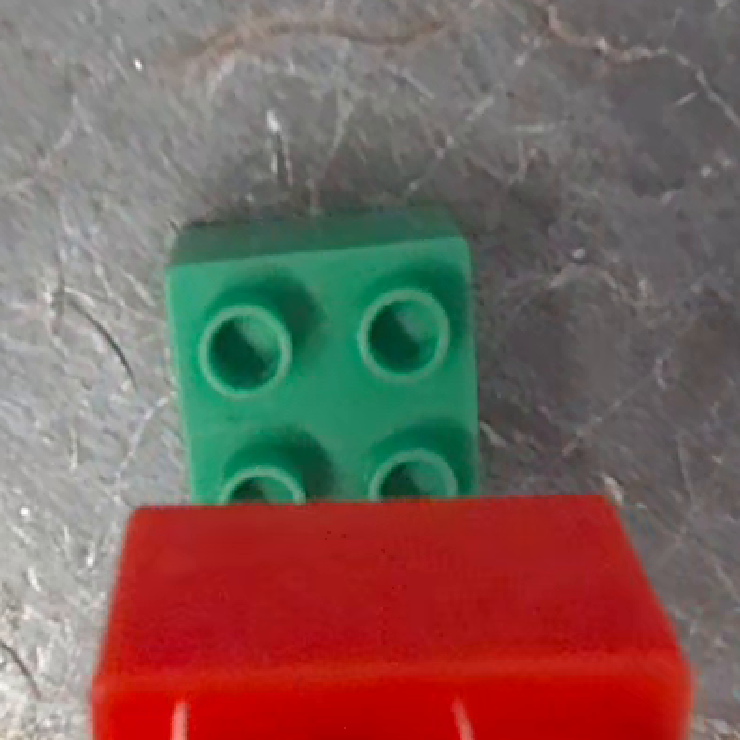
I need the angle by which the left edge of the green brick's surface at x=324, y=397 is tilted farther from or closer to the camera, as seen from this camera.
3 degrees closer to the camera
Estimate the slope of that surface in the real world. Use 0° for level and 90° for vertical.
4 degrees
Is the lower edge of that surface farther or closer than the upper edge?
farther
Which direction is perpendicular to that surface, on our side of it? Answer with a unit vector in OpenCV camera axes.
[0.09, 0.21, -0.97]
